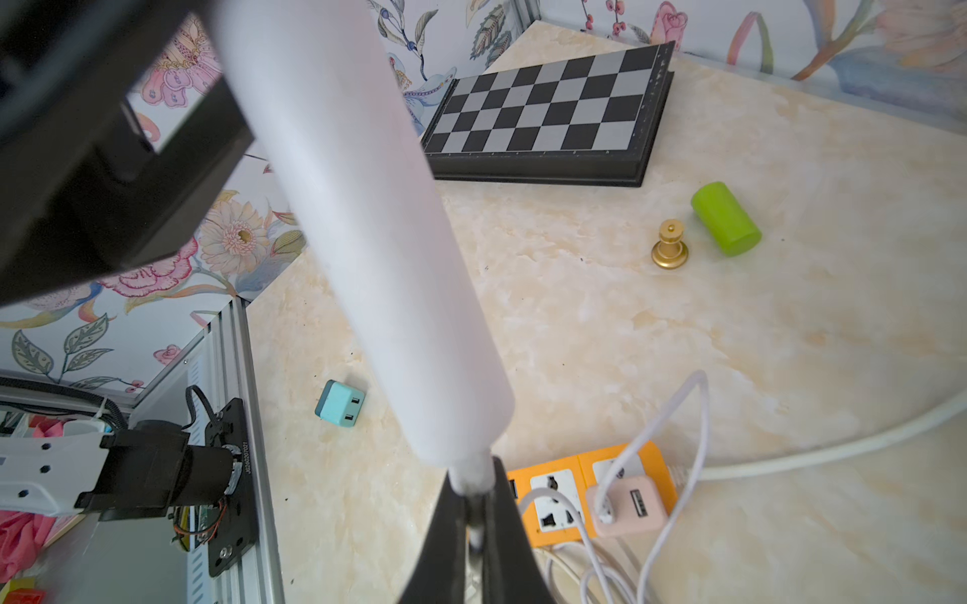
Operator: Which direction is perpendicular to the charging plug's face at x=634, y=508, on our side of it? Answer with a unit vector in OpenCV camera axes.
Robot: [-0.36, -0.40, -0.84]
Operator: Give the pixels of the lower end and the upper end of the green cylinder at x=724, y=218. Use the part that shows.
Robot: x=746, y=251 and x=703, y=186
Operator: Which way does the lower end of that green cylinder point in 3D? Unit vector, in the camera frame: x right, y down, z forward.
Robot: [0.21, 0.87, -0.44]
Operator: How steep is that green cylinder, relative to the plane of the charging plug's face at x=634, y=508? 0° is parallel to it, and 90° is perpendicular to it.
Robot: 3 degrees
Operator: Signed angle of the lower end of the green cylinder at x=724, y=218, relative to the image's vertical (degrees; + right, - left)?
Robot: 34
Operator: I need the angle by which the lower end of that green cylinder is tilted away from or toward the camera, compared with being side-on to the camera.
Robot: toward the camera by 24 degrees
